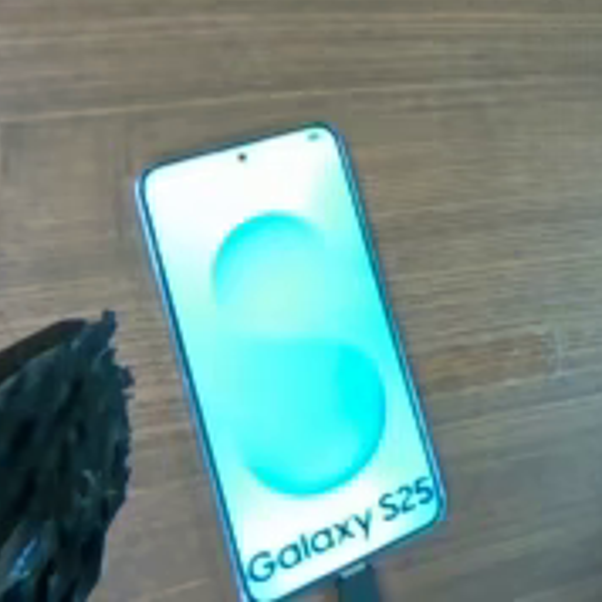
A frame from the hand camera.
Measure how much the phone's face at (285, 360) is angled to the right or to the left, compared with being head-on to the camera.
To the right by 13 degrees.

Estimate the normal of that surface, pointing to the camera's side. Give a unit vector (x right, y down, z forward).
(0.23, -0.05, -0.97)

